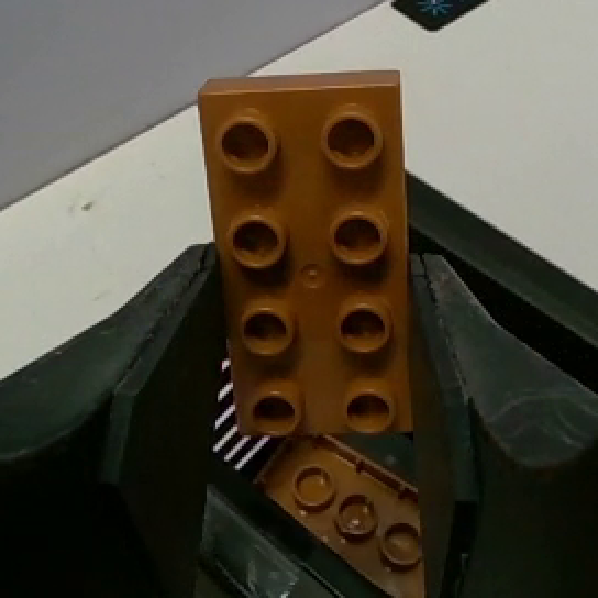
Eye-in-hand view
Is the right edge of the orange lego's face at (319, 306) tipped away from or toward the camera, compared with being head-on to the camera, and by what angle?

3 deg toward

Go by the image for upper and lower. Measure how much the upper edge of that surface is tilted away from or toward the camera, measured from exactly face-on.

28 deg toward

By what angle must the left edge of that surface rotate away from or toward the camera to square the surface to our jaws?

turn it 1 deg toward the camera

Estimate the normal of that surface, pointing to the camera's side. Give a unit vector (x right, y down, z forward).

(-0.07, 0.47, -0.88)

